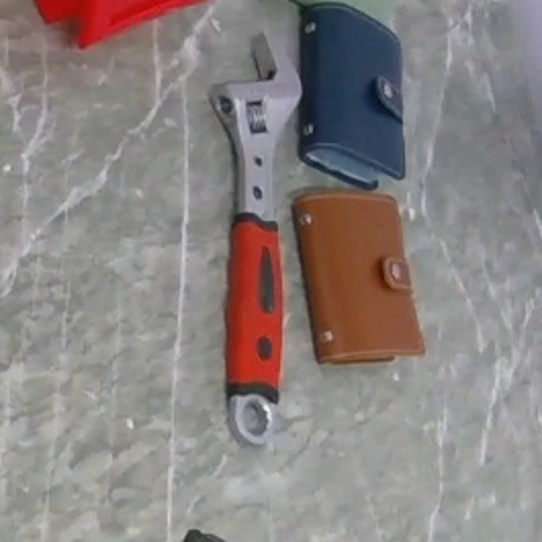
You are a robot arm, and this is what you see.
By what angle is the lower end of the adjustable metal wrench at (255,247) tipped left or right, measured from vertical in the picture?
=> 0°.
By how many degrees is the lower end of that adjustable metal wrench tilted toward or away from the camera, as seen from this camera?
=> 25° toward the camera.
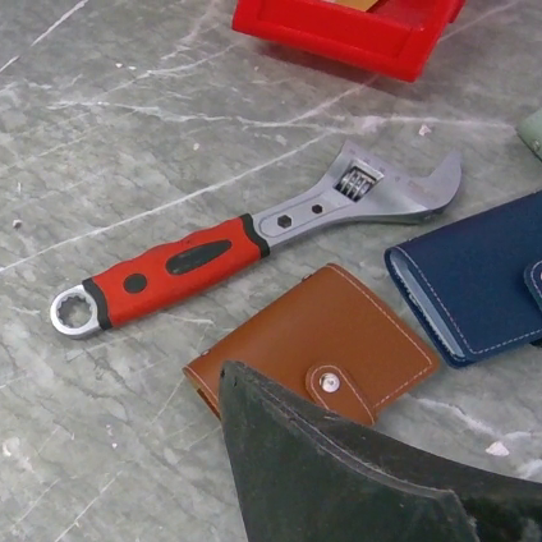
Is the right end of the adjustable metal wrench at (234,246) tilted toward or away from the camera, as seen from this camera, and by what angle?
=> 18° away from the camera.
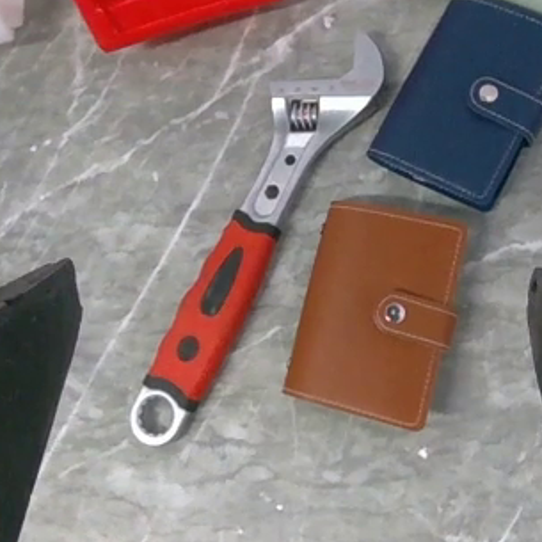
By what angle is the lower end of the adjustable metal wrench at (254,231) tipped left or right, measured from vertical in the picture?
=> 27° left.
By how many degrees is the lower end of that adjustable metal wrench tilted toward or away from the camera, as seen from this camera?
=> 4° toward the camera.
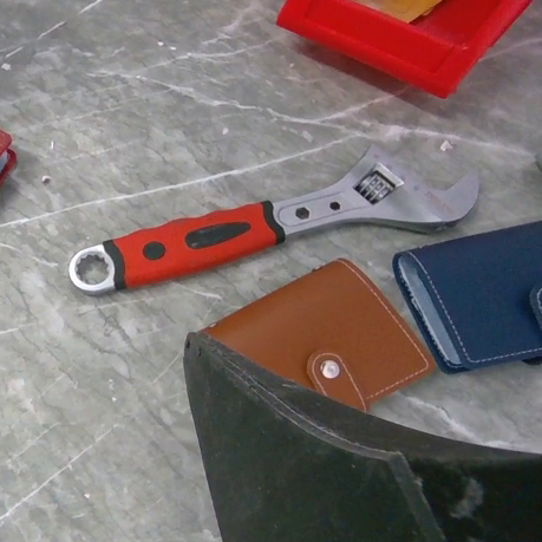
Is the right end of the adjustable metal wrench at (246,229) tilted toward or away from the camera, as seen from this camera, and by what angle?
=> 23° away from the camera.
